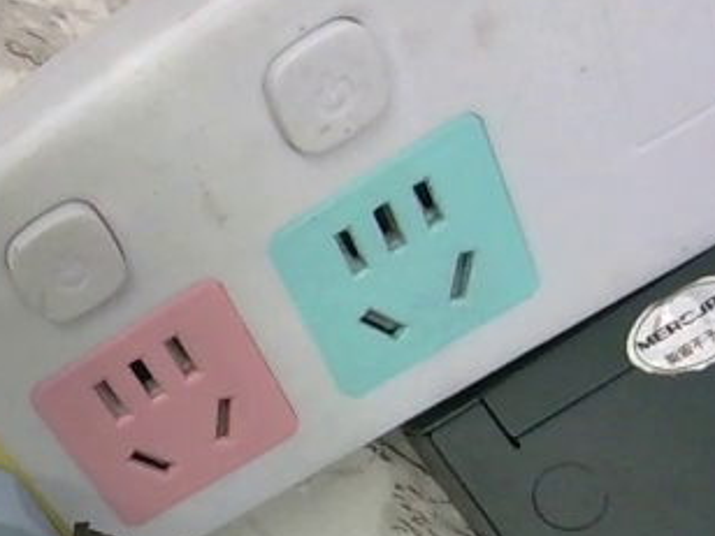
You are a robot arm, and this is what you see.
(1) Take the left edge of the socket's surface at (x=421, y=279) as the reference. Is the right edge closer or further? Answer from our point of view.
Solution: Further
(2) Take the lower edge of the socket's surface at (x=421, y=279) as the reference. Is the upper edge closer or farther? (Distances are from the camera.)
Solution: Closer
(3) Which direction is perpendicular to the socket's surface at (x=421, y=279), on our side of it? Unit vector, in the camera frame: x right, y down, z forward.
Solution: [0.40, 0.34, -0.85]
